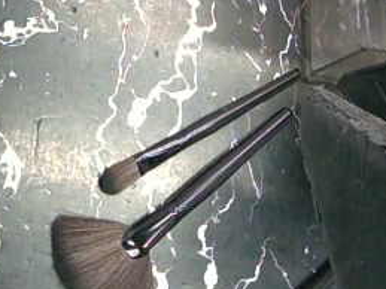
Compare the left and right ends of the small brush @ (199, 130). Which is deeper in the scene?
the right end
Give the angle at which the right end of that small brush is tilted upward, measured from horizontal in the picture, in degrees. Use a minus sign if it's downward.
30
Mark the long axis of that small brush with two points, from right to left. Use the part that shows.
(299, 72) and (100, 187)
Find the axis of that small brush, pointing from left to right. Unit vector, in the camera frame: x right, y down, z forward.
x=0.79, y=-0.46, z=0.39
